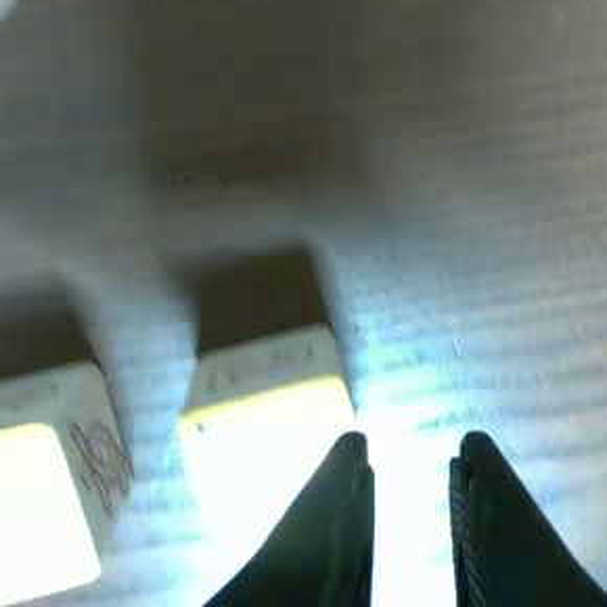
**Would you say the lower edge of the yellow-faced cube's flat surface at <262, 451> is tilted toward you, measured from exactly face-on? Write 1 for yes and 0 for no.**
0

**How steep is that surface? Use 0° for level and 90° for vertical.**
5°

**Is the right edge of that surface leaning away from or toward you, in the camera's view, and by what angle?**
Away by 1°

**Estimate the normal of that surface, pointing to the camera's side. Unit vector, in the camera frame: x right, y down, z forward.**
x=0.06, y=0.17, z=-0.98

